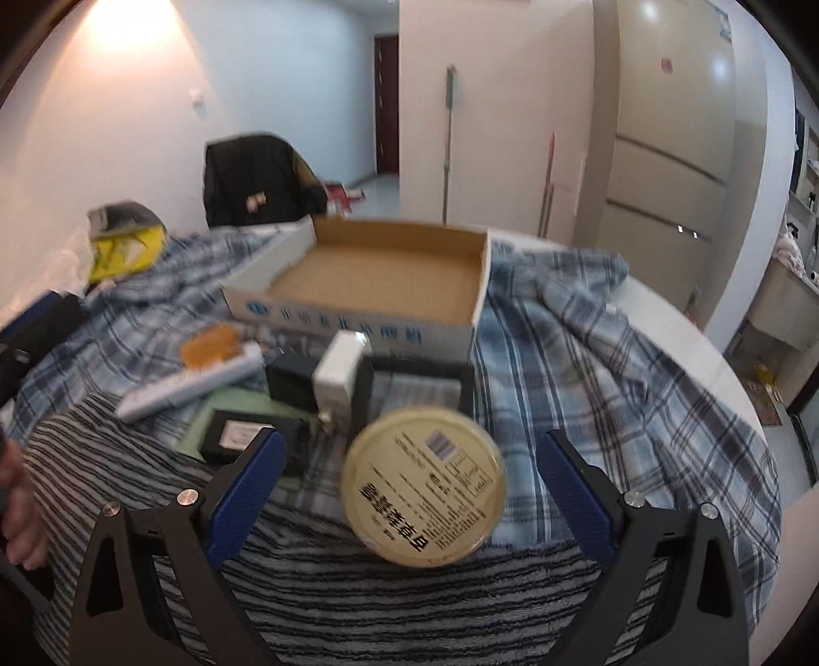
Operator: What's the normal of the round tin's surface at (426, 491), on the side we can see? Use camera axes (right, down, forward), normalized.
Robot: [-0.04, -0.36, -0.93]
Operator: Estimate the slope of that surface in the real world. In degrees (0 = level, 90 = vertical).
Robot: 32 degrees
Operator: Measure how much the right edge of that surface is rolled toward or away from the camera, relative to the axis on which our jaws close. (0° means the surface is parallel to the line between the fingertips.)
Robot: Toward the camera by 3 degrees
